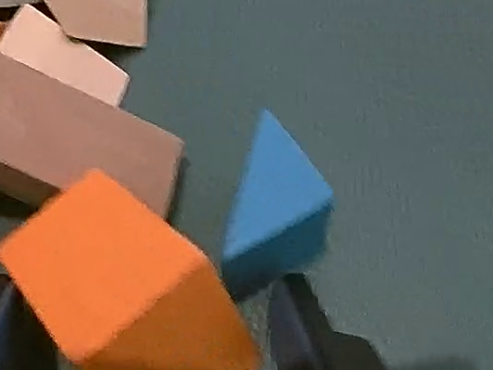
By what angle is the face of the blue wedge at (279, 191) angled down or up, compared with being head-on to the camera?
26 degrees up
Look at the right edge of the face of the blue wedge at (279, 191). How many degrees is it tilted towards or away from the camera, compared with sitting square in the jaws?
7 degrees towards the camera
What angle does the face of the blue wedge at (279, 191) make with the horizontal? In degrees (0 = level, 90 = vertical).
5 degrees
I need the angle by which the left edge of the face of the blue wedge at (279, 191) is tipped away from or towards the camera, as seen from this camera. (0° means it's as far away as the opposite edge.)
5 degrees towards the camera
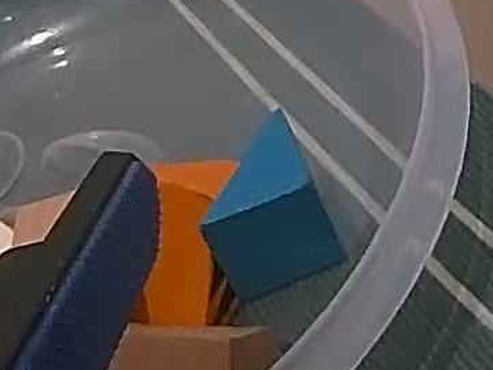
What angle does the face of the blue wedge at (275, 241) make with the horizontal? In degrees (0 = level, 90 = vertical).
89 degrees
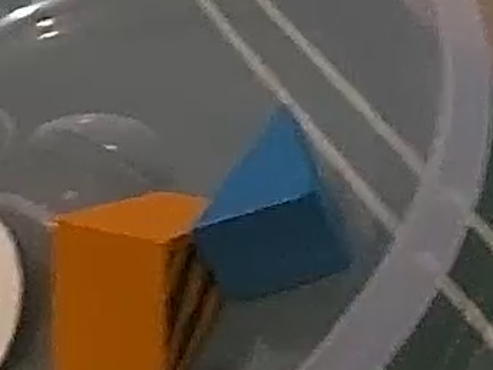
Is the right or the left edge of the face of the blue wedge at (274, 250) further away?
the right edge
